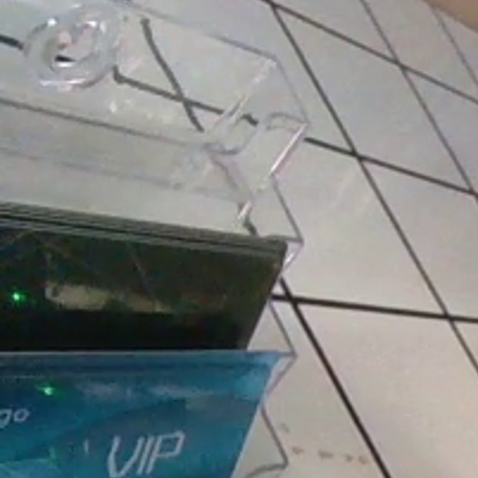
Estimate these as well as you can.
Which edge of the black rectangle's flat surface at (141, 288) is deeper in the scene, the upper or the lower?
the lower edge
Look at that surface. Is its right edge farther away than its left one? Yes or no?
yes
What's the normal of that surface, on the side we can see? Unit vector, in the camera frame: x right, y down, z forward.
[0.61, 0.43, -0.67]
